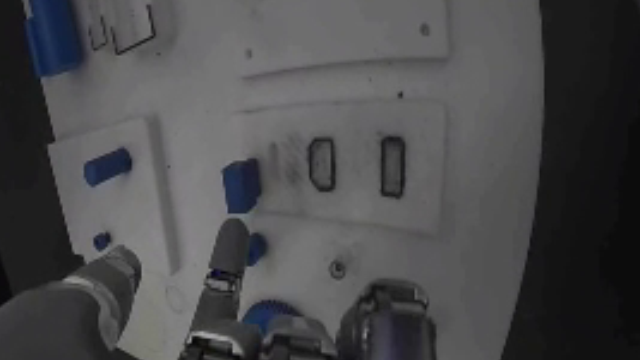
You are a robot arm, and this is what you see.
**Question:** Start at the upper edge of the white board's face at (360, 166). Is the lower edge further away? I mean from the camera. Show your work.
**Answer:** Normal (right, down, forward): (-0.30, 0.26, -0.92)
Result: yes

